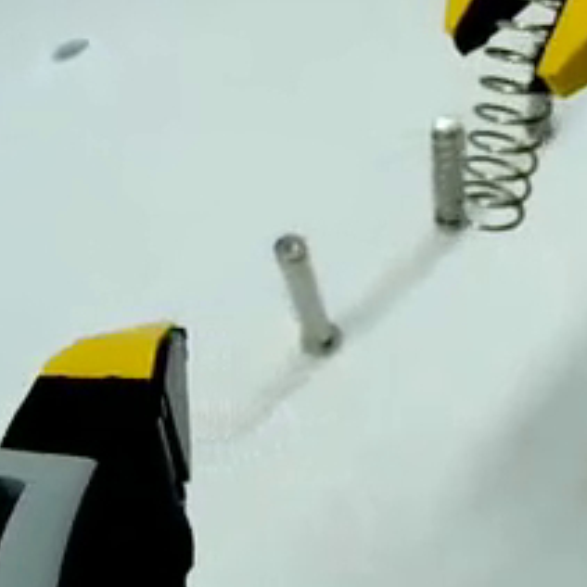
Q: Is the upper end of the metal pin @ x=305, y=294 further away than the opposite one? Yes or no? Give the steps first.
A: Ends: upper x=286, y=235; lower x=325, y=353
Axis, lower to upper (right, down, forward): [-0.21, -0.63, -0.75]
Result: no
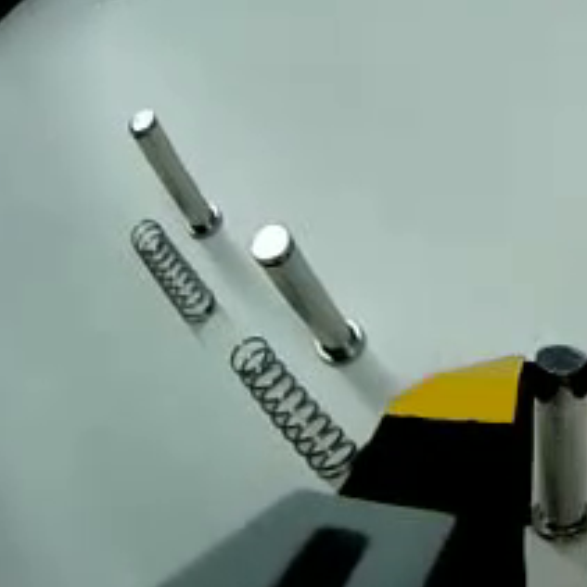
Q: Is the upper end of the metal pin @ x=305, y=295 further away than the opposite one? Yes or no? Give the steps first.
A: Ends: upper x=261, y=229; lower x=353, y=358
Axis, lower to upper (right, down, forward): [-0.37, -0.50, -0.78]
Result: no
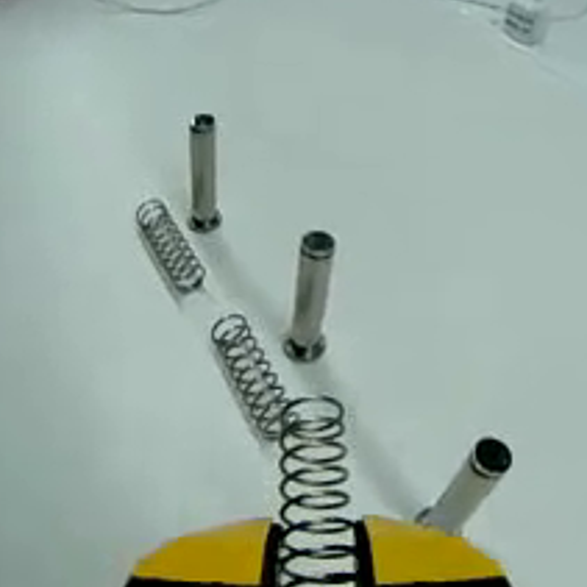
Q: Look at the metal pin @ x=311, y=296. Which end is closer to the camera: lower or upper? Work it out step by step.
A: Ends: lower x=302, y=361; upper x=319, y=231
Axis, upper to lower (right, down, forward): [-0.07, 0.66, 0.74]
Result: the upper end
